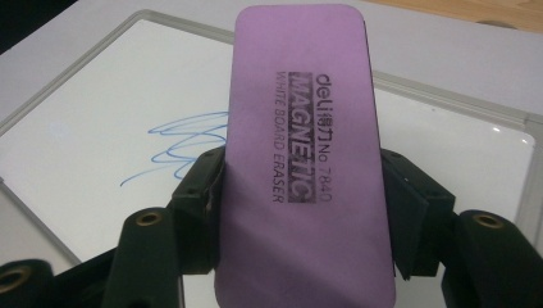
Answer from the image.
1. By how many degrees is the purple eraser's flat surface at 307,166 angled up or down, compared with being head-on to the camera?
up by 14 degrees
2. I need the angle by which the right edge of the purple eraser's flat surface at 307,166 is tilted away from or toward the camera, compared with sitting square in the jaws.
toward by 3 degrees
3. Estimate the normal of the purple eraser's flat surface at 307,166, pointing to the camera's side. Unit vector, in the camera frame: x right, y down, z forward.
x=-0.05, y=-0.28, z=-0.96
